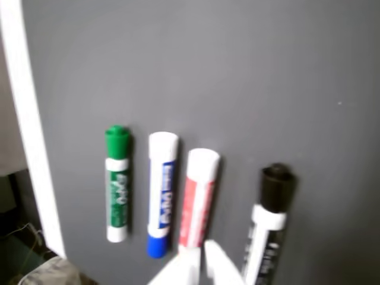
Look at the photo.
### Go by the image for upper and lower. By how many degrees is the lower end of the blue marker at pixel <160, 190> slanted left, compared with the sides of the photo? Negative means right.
3

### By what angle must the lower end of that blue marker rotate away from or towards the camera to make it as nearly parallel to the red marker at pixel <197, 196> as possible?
turn it 1 deg away from the camera

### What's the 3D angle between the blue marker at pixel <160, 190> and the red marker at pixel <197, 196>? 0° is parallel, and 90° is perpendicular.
1 deg

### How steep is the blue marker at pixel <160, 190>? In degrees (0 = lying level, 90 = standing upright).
0 deg

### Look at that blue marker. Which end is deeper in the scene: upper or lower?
the lower end

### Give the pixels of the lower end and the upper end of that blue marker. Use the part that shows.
<157, 257> and <164, 131>

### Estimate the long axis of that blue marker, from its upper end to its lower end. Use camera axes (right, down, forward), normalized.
(-0.10, 0.93, 0.35)

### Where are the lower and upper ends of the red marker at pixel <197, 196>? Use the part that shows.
<189, 251> and <205, 148>

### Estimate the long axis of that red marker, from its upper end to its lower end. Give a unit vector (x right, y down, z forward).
(-0.12, 0.93, 0.36)

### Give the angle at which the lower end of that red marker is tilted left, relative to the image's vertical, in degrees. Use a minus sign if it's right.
9

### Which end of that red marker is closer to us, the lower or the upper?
the upper end

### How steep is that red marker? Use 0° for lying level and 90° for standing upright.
0 deg

